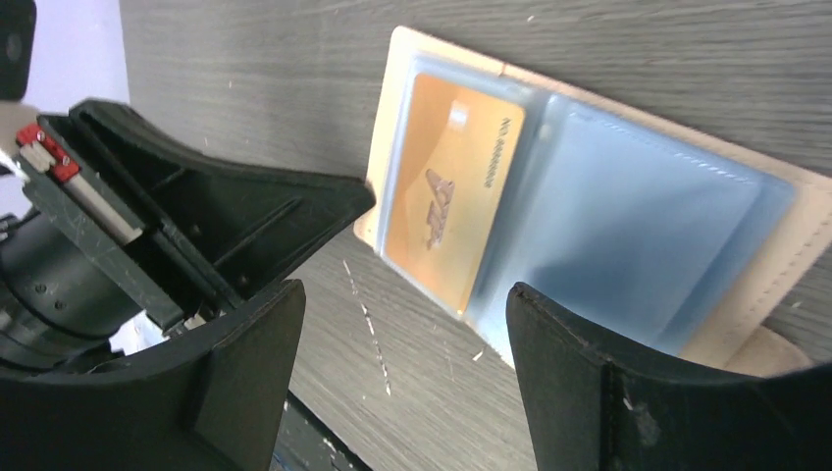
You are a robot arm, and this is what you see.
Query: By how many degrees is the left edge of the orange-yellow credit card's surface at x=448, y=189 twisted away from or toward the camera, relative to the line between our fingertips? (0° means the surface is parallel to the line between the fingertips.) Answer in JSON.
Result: {"direction": "away", "degrees": 47}
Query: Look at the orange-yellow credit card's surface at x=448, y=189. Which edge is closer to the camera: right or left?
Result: right
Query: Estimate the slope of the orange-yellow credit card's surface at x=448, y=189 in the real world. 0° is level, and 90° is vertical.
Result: 3 degrees
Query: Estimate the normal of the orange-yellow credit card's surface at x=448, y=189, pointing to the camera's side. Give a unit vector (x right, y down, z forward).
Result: [-0.72, 0.18, -0.67]
